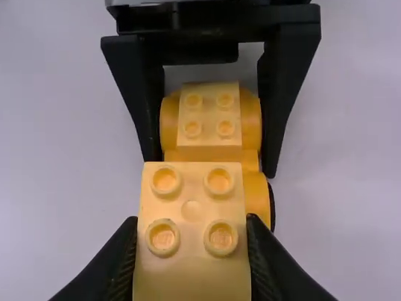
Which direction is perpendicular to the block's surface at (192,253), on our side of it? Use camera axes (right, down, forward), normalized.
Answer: x=0.01, y=-0.43, z=-0.90
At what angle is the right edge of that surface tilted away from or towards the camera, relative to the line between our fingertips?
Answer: 0°
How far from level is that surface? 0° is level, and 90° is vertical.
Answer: 4°
